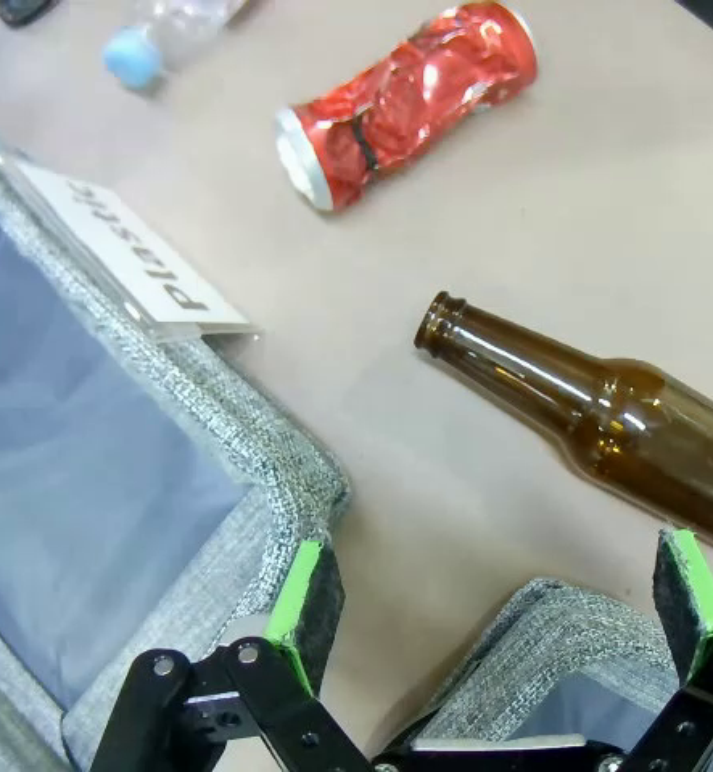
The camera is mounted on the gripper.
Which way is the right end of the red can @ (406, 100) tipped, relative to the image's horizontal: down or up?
up

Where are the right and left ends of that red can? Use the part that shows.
(527, 27) and (292, 181)

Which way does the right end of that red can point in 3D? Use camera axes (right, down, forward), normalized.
[0.75, -0.66, 0.01]

